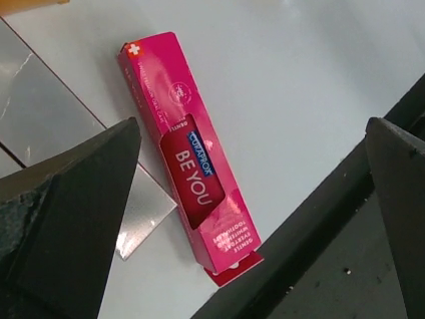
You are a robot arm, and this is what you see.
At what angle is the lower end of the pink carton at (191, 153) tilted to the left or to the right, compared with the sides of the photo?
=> Right by 21°.
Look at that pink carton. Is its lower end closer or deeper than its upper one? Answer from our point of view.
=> Deeper.
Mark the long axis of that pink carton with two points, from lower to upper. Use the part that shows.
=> (239, 276) and (146, 37)
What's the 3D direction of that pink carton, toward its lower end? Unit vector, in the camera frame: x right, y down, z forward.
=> x=0.36, y=0.91, z=0.20
